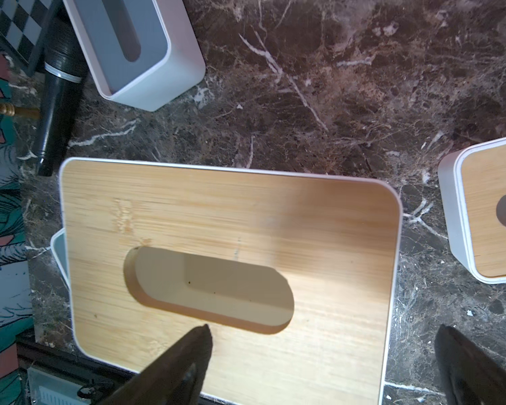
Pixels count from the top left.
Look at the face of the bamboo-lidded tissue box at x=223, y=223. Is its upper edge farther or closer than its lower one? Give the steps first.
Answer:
Normal (right, down, forward): x=-0.49, y=0.11, z=-0.86
Result: closer
